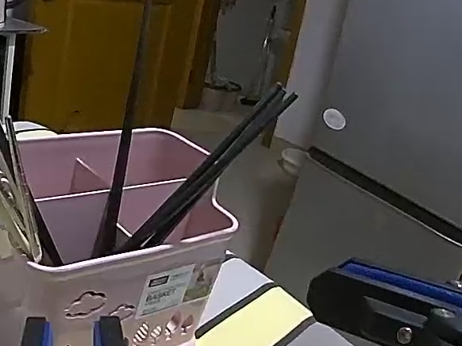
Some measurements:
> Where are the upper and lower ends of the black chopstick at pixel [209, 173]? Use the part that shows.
[289, 87] and [127, 258]
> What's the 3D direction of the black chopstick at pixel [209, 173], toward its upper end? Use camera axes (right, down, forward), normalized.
[0.69, -0.72, 0.02]
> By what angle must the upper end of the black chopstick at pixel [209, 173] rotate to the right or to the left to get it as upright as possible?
turn it left by 30°
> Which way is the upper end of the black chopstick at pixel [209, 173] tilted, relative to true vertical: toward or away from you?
away
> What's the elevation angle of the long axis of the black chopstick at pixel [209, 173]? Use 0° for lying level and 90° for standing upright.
55°
